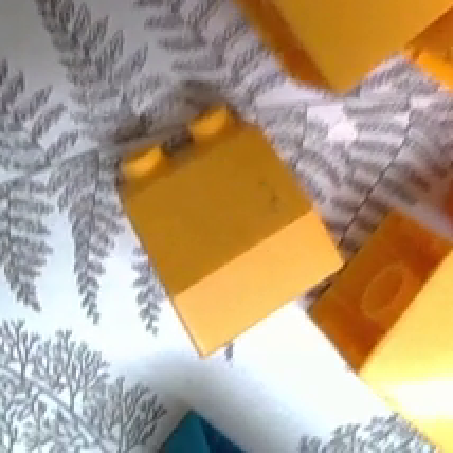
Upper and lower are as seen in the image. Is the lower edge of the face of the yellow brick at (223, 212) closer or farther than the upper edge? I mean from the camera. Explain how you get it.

Normal (right, down, forward): x=-0.24, y=-0.37, z=-0.90
Result: Closer

